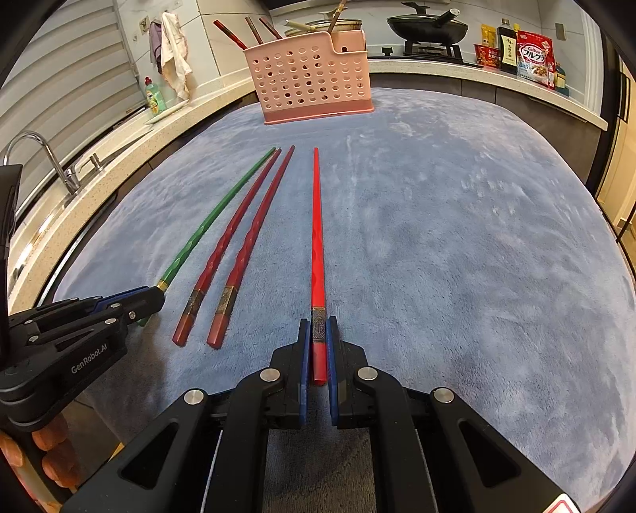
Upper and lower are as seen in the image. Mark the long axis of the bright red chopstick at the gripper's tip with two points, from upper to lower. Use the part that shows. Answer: x=316, y=147 and x=320, y=386
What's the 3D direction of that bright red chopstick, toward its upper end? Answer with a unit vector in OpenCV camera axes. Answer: x=-0.01, y=-0.73, z=0.68
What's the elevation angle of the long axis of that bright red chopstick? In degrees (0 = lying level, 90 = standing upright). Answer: 2°
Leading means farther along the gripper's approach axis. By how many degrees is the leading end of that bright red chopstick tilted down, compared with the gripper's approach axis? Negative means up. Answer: -34
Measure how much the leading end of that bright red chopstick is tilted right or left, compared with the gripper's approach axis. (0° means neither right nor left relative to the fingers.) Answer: left by 1°
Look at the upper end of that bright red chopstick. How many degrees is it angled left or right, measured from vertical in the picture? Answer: left by 1°
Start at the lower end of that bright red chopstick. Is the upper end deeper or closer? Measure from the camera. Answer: deeper
